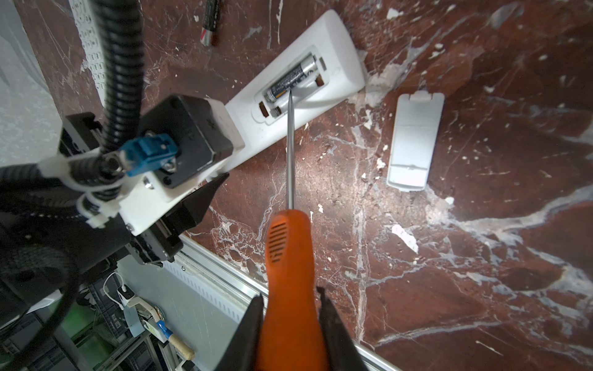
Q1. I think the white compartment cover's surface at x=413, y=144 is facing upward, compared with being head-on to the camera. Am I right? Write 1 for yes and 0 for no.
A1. 0

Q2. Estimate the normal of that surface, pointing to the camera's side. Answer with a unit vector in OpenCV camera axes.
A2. [-0.50, 0.38, -0.78]

